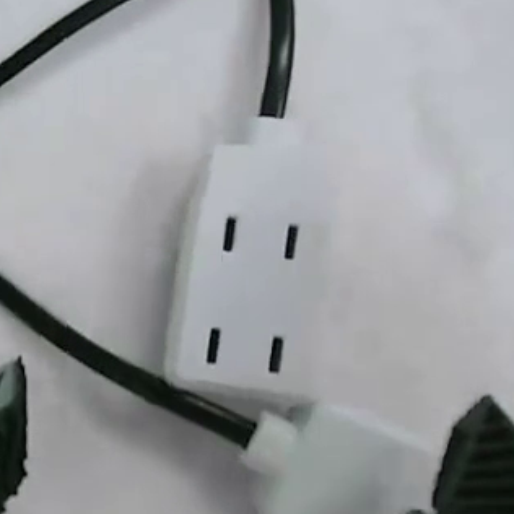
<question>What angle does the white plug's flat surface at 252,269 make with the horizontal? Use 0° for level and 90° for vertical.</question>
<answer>5 deg</answer>
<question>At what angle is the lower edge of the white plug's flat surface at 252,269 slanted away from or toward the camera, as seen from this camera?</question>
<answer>2 deg away</answer>
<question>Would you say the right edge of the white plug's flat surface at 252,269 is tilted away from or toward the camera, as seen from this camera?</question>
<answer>Away</answer>
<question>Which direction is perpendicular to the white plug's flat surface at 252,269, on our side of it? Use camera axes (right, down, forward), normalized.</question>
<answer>(0.25, 0.02, -0.97)</answer>
